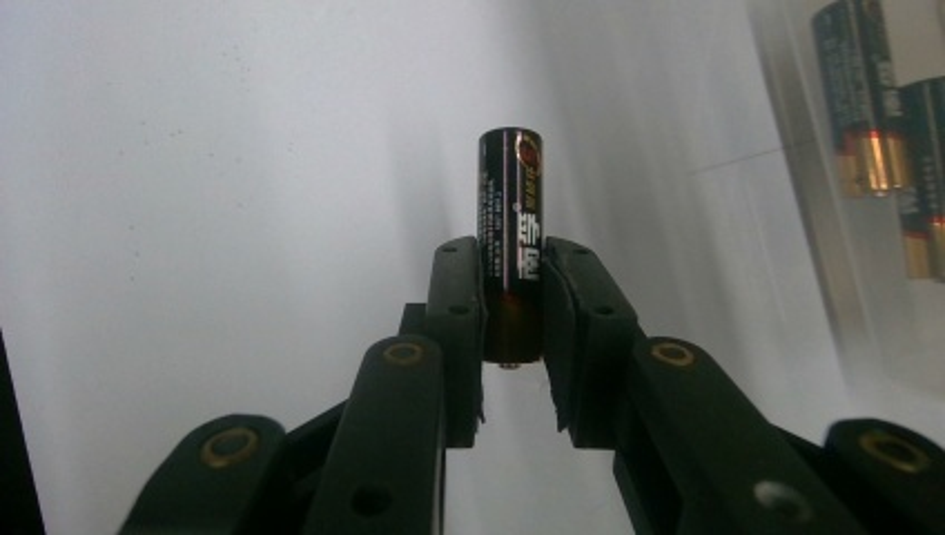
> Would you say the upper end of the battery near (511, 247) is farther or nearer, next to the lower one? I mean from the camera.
Farther.
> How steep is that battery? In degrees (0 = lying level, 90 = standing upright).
2°.
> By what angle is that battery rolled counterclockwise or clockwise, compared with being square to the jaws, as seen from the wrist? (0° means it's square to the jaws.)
Counterclockwise by 1°.
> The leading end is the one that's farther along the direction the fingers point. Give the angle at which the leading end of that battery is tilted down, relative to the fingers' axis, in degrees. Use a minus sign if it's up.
-67
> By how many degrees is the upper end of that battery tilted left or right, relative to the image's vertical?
Left by 1°.
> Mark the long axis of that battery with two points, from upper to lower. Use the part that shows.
(509, 127) and (513, 364)
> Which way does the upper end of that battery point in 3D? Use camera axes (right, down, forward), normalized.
[-0.01, -1.00, 0.09]
